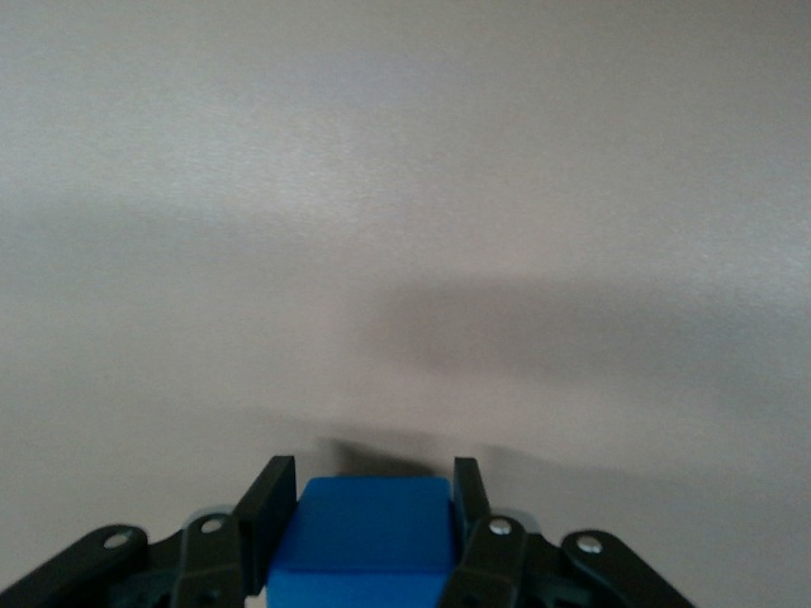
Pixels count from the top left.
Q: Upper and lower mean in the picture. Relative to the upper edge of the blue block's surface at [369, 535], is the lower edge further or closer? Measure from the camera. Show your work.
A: Normal (right, down, forward): [-0.01, -0.99, -0.12]
Result: Closer
